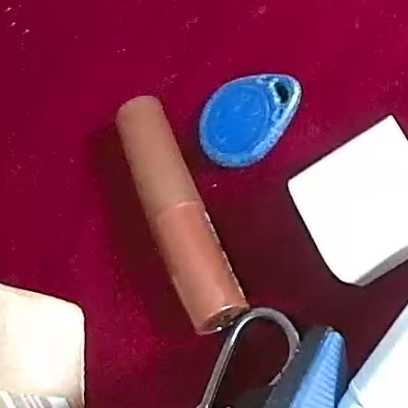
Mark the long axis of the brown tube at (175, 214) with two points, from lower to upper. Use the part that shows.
(224, 327) and (134, 98)
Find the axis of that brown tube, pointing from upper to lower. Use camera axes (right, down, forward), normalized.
x=0.36, y=0.82, z=-0.45
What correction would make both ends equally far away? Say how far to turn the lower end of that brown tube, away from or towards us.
turn it away from us by 28°
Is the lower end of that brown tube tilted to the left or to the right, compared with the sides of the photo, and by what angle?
right by 22°
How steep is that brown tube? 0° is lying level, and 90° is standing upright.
1°
